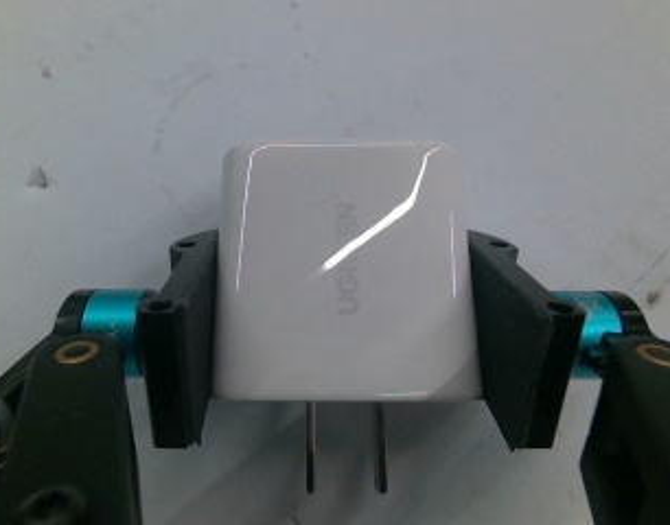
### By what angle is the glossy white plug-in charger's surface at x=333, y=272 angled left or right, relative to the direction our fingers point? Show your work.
Normal (right, down, forward): x=0.06, y=-0.27, z=-0.96
Fingers: x=-0.08, y=-0.30, z=0.95
Result: left by 1°

